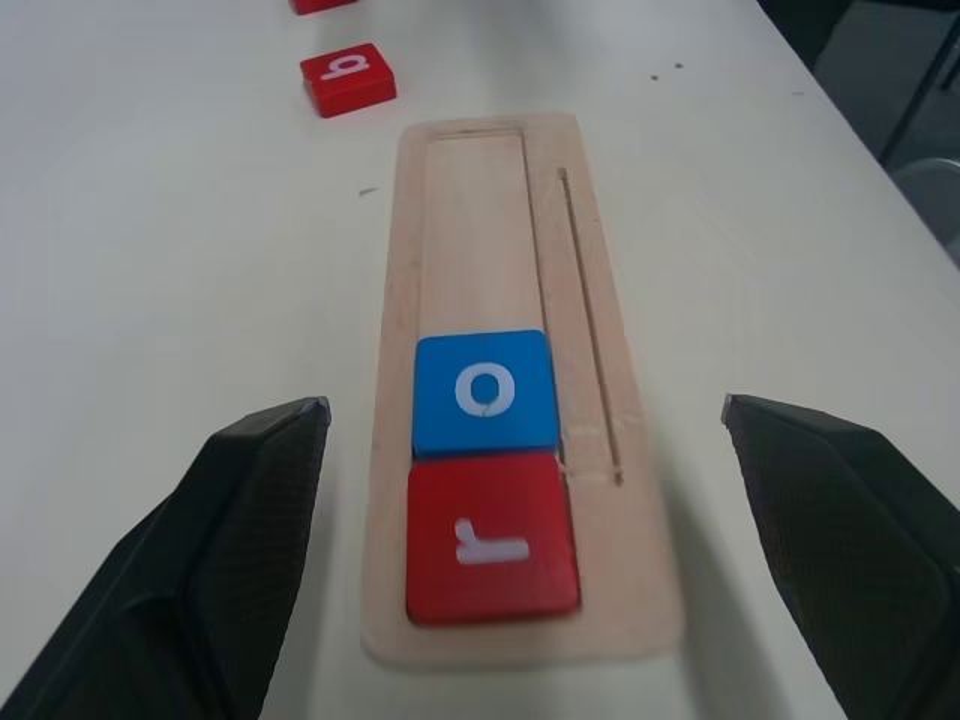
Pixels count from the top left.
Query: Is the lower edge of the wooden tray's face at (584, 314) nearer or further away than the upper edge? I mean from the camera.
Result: nearer
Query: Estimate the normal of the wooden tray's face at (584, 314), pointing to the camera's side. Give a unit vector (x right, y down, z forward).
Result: [-0.06, -0.59, -0.81]
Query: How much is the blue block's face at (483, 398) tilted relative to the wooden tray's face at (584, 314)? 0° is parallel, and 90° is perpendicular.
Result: 1 degree
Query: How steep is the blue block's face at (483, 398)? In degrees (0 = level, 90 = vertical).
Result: 3 degrees
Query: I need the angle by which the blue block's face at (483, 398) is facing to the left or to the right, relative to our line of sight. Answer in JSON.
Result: {"direction": "left", "degrees": 2}
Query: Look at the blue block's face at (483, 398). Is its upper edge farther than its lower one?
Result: yes
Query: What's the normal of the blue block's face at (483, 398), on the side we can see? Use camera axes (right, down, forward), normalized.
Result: [-0.04, -0.58, -0.81]
